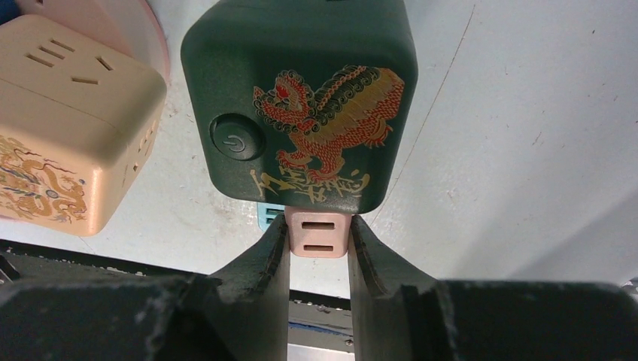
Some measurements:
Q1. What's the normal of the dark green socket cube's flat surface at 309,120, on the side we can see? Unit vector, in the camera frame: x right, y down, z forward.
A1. (-0.01, 0.67, -0.74)

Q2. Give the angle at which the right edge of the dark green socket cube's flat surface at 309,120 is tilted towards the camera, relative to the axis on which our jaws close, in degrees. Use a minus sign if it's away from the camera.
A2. 0

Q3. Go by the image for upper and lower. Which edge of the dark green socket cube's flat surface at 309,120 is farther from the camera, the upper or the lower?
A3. lower

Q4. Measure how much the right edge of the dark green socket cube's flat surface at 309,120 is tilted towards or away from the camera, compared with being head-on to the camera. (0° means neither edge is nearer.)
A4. towards by 3°

